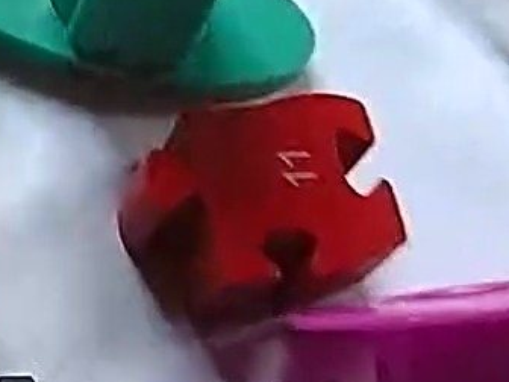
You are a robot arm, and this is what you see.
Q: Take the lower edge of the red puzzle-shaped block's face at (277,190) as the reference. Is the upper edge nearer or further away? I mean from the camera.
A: Further away
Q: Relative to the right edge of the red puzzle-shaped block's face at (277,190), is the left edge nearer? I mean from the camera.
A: Yes
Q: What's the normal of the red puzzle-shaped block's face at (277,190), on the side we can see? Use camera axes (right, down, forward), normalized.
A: x=0.41, y=-0.47, z=-0.79
